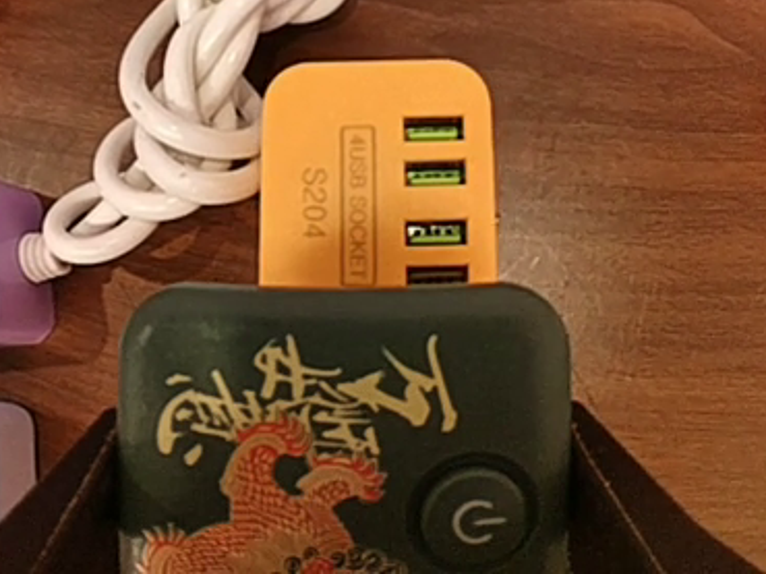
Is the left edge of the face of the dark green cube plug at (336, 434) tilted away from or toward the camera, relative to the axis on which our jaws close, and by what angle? 2° away from the camera.
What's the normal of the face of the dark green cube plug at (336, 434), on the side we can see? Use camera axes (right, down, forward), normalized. [0.03, -0.07, -1.00]
